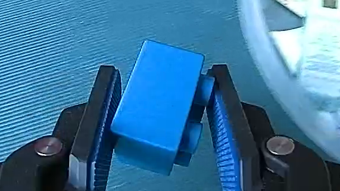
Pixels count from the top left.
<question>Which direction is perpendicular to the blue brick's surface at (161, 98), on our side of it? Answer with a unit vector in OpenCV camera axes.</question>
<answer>[0.08, -0.41, -0.91]</answer>
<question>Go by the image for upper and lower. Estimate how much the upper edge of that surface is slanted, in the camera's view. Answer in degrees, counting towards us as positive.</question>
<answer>-24</answer>
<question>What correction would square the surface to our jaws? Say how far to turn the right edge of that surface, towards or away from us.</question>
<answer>Turn it towards us by 2 deg</answer>
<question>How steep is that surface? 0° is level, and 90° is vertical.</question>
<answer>4 deg</answer>
